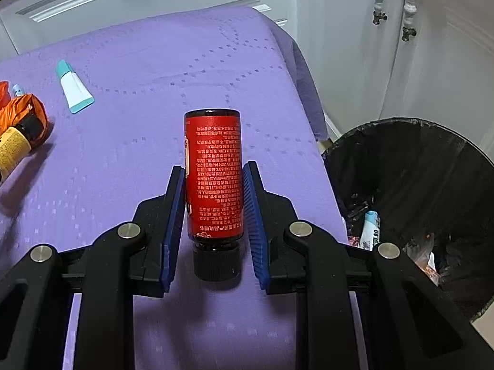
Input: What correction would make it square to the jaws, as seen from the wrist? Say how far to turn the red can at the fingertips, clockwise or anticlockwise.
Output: Turn it clockwise by 3°.
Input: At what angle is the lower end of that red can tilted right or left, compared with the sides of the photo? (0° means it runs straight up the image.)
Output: Right by 3°.
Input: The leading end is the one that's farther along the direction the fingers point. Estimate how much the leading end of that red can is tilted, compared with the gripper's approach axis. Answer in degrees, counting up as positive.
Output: 68
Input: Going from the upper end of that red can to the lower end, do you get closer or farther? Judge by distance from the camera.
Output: Farther.
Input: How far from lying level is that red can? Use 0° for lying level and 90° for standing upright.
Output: 42°.
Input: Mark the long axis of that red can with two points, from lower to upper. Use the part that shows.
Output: (218,280) and (210,109)
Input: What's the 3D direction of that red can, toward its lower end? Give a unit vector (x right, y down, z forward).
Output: [0.04, 0.99, 0.15]
